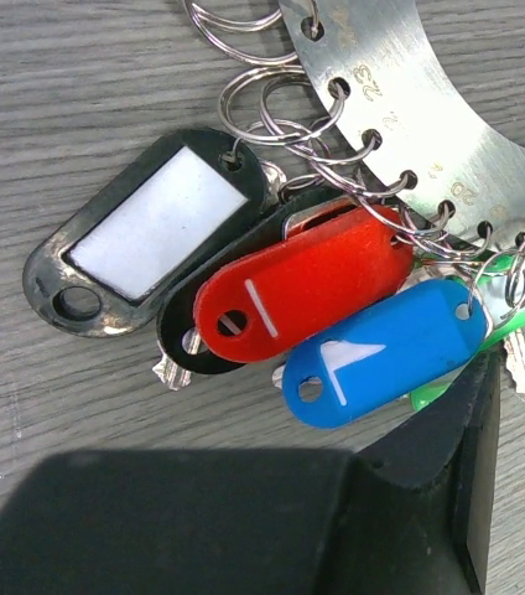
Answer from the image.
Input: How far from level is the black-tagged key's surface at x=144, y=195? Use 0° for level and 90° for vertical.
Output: 4 deg
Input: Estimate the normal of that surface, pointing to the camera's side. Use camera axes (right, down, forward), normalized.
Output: (0.03, 0.29, -0.96)
